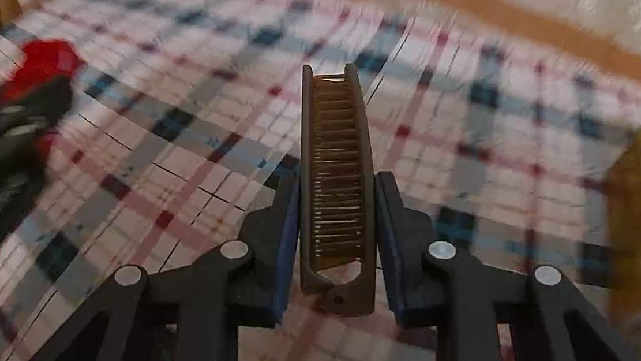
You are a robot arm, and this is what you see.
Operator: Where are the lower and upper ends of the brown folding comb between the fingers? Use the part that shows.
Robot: (342, 315) and (332, 63)
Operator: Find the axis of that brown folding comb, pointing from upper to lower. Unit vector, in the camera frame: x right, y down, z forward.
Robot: (0.01, 0.92, -0.40)
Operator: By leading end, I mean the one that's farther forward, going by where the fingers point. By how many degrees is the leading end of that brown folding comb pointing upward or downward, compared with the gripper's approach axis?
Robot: 37 degrees up
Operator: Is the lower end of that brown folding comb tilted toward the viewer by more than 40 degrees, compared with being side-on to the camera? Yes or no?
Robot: No
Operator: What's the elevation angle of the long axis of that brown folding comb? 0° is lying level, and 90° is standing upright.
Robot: 11 degrees
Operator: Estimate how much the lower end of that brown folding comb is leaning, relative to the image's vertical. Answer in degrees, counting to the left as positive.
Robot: -2
